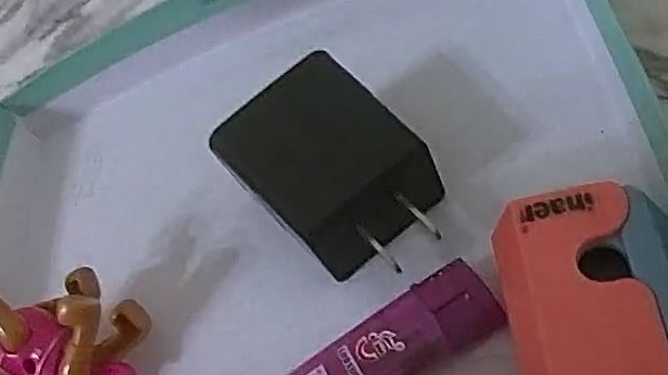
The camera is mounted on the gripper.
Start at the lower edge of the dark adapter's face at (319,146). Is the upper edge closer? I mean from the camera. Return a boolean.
false
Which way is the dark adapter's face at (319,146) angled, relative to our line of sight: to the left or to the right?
left
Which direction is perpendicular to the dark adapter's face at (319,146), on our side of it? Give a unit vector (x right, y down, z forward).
x=-0.31, y=-0.52, z=-0.80
